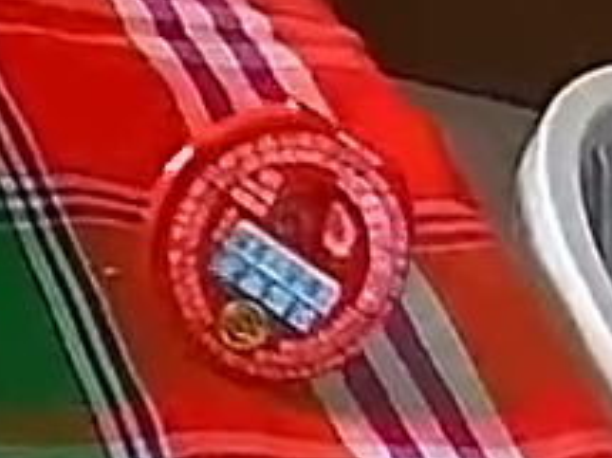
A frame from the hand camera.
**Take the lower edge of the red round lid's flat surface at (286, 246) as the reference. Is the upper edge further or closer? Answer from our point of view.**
closer

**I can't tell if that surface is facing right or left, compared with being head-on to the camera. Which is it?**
right

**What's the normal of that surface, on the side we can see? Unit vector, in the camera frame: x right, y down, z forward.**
(0.16, 0.27, -0.95)

